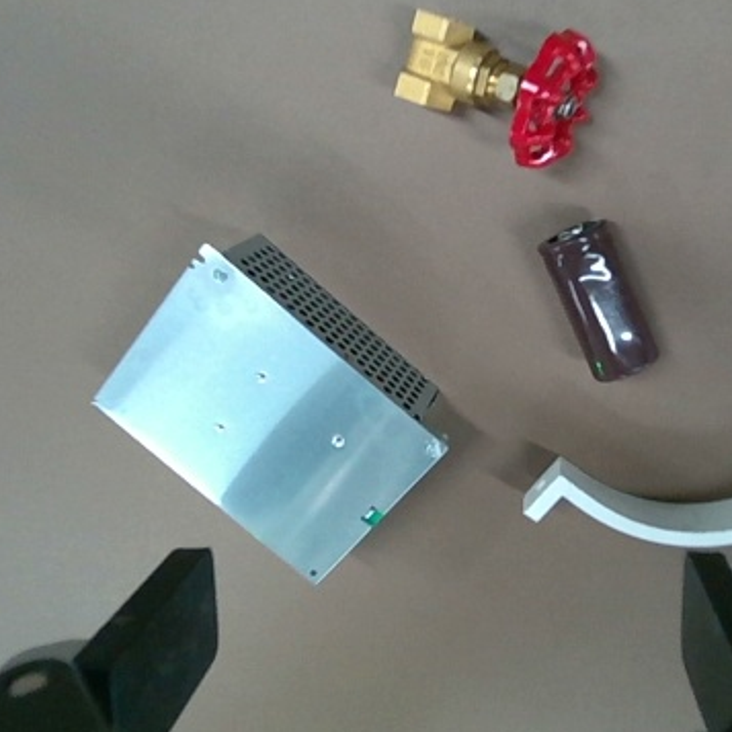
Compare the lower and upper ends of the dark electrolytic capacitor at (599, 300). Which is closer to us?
Upper

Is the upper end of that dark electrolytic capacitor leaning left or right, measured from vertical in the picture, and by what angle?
24° left

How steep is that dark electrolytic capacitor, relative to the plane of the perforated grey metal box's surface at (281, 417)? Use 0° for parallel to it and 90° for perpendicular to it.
4°

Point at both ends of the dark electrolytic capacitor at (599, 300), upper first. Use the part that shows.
(566, 228) and (631, 373)

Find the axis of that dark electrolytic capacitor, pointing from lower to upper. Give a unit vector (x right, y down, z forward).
x=-0.44, y=-0.89, z=-0.13

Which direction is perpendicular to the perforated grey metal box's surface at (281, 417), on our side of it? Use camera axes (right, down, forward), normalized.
x=-0.30, y=0.35, z=-0.89

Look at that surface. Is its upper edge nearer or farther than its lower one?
Nearer

